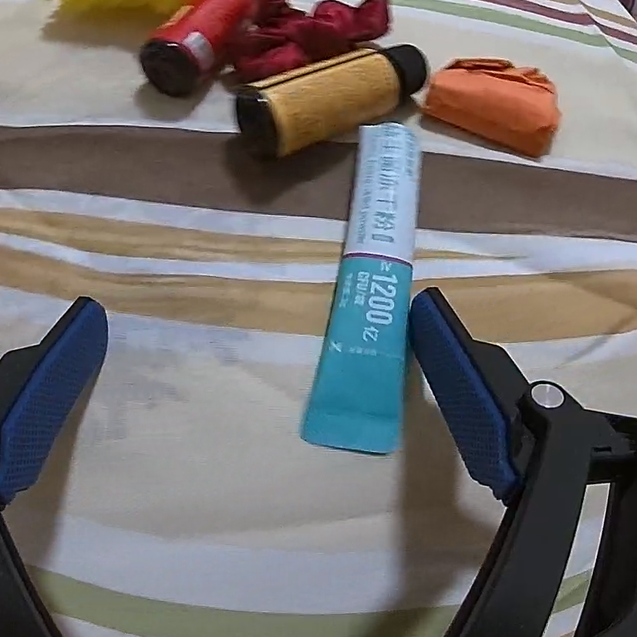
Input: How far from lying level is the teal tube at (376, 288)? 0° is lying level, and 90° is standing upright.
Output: 4 degrees
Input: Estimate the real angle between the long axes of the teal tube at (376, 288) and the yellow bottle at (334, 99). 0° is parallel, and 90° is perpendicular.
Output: 46 degrees
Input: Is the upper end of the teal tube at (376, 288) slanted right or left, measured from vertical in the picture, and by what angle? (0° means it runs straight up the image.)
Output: 7 degrees right
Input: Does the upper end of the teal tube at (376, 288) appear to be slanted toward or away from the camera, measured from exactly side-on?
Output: Away
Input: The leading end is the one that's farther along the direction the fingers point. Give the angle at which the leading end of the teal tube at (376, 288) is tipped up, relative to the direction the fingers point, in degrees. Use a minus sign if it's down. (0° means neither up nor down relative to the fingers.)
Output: 43
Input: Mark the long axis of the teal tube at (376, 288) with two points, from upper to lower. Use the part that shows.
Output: (390, 123) and (350, 451)
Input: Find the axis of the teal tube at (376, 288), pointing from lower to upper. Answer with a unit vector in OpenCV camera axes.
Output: [0.16, -0.95, 0.27]
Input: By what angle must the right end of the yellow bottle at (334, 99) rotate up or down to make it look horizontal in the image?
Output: Turn it 21 degrees down
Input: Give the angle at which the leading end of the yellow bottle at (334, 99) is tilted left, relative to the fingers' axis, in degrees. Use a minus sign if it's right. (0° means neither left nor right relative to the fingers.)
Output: -61
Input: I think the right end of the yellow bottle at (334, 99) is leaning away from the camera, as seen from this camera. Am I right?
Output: Yep
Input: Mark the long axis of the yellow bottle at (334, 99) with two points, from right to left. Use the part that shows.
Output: (427, 63) and (240, 136)
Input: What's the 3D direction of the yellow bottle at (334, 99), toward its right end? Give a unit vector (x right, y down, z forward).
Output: [0.79, -0.49, 0.37]
